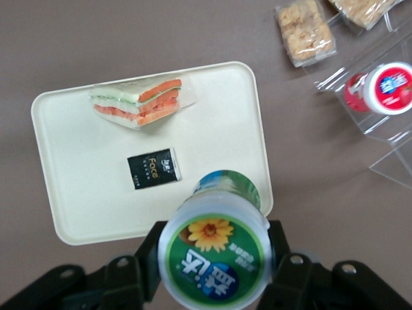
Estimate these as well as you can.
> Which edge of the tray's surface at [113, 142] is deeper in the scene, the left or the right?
Left
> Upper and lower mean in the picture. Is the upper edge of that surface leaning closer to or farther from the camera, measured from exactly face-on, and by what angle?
Closer by 7 deg
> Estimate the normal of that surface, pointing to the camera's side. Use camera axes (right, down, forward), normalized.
x=-0.14, y=0.15, z=-0.98
